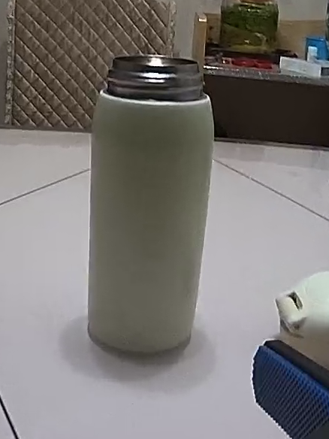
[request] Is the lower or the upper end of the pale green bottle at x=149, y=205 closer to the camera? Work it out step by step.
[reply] Ends: upper x=158, y=54; lower x=135, y=355
Axis, lower to upper (right, down, forward): [0.08, -0.93, -0.37]
Result: upper
